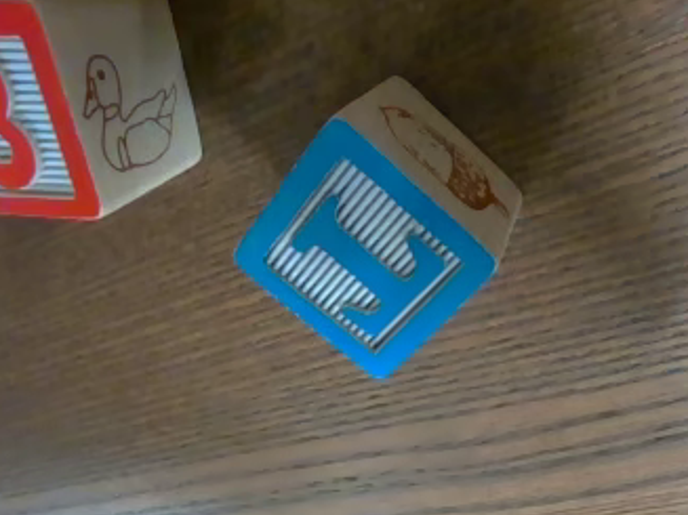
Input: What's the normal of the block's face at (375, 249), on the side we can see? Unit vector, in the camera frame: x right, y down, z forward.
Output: (-0.34, 0.41, -0.84)
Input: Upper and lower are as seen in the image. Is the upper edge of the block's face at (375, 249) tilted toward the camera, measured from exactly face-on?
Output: yep
